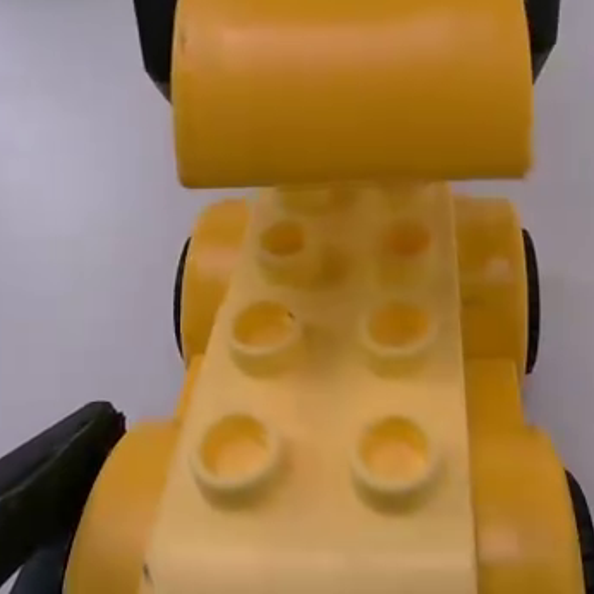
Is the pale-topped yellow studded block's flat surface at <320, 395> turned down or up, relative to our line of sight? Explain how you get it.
Normal (right, down, forward): (-0.08, -0.60, -0.79)
Result: up
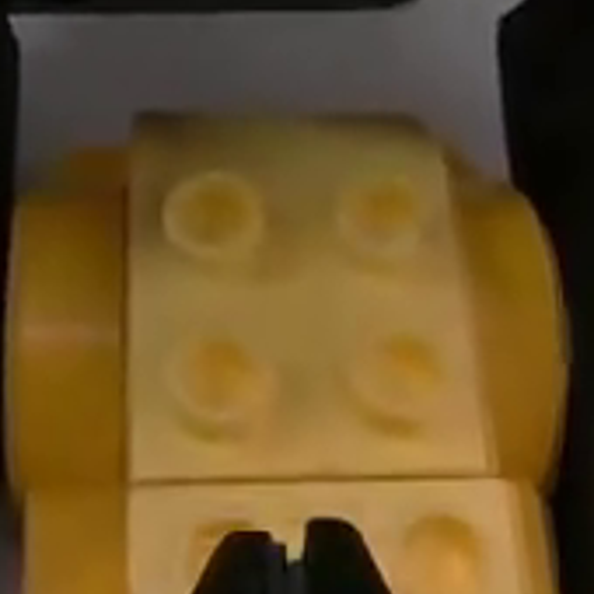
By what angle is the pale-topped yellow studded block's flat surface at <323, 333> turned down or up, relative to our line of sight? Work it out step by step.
Normal (right, down, forward): (0.09, -0.42, -0.90)
Result: 23 deg up
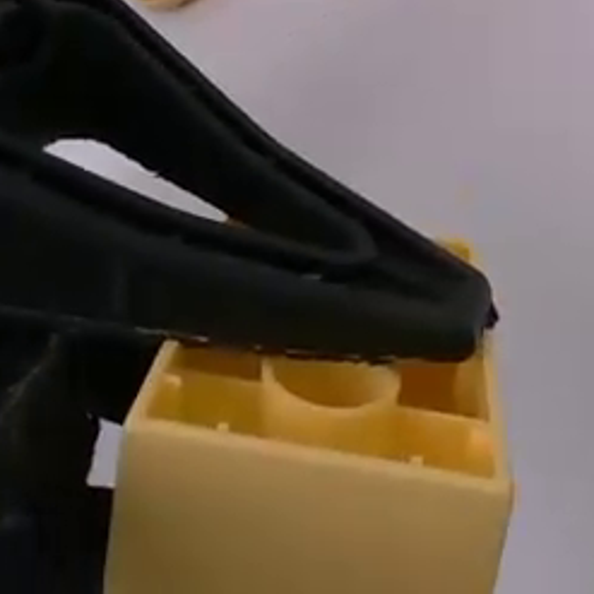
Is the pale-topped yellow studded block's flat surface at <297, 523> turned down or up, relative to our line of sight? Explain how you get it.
Normal (right, down, forward): (-0.07, 0.50, -0.86)
Result: down
